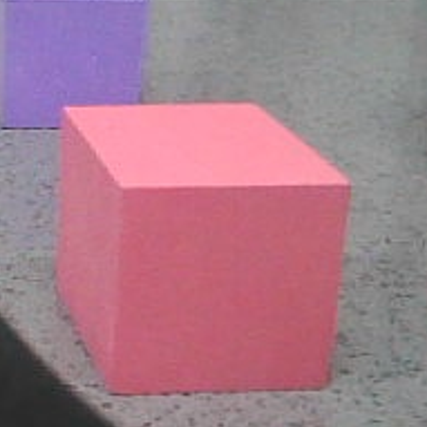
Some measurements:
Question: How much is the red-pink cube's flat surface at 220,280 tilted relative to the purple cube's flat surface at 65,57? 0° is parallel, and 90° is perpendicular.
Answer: 4°

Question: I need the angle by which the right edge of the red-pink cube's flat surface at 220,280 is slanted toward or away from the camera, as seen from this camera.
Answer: 21° away

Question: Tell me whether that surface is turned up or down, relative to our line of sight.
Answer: Down

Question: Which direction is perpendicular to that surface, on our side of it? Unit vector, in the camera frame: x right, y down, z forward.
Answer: x=0.32, y=0.43, z=-0.84

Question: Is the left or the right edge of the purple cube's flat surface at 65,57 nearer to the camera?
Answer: Left

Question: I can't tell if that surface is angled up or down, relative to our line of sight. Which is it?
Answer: Down

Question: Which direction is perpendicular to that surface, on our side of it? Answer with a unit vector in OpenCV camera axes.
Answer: x=0.25, y=0.43, z=-0.87

